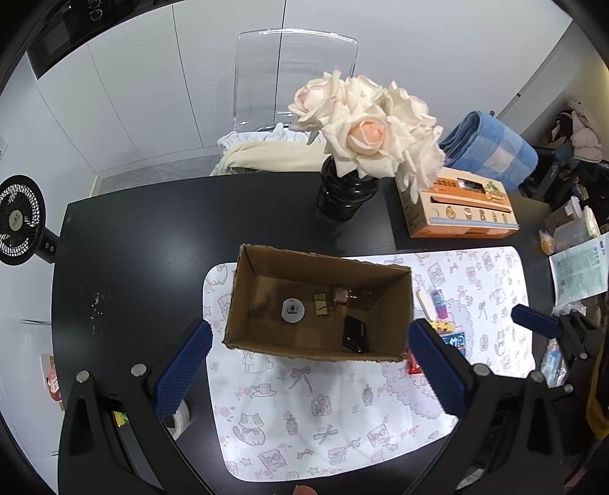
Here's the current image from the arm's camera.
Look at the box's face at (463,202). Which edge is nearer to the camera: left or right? left
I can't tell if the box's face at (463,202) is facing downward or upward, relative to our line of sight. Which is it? up
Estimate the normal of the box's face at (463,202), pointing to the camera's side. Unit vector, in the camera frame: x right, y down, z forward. [0.12, -0.29, -0.95]
